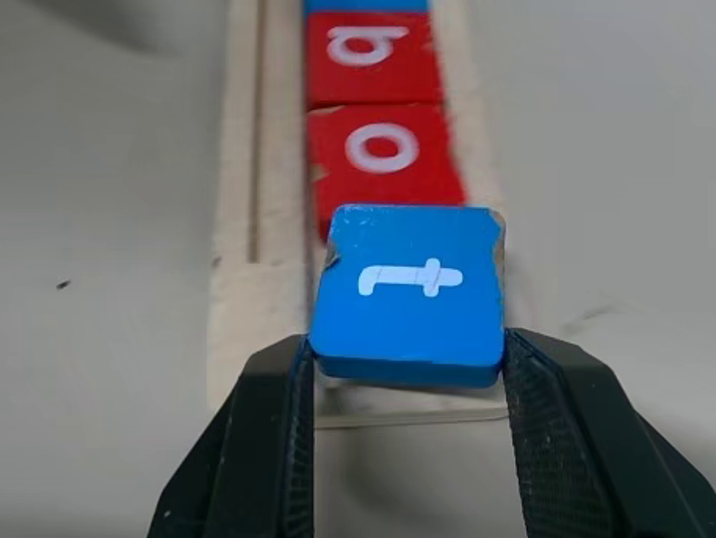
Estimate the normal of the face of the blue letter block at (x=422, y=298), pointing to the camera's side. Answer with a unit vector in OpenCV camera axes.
(-0.09, -0.56, -0.83)
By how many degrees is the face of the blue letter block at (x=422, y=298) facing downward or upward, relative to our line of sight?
Up by 31°.
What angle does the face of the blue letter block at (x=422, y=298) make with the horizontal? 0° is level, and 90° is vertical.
6°.
